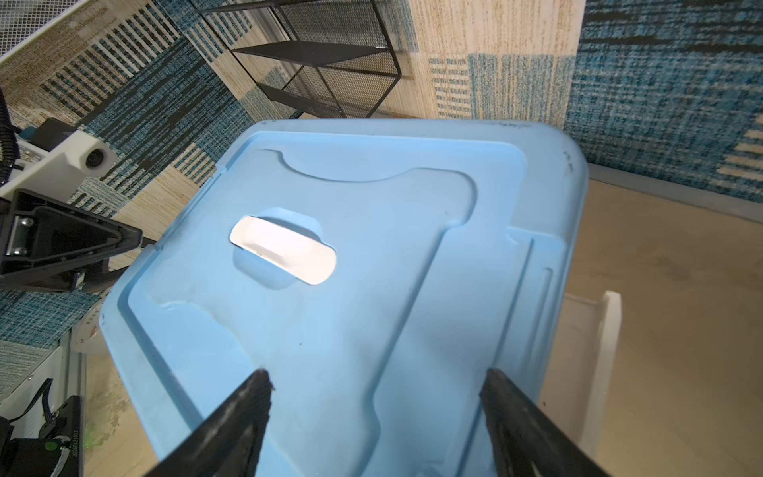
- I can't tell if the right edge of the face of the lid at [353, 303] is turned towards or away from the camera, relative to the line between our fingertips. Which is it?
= Towards
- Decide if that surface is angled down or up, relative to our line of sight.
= Up
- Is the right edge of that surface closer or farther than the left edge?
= Closer
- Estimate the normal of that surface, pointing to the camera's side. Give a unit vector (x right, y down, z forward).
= x=-0.38, y=-0.52, z=-0.77
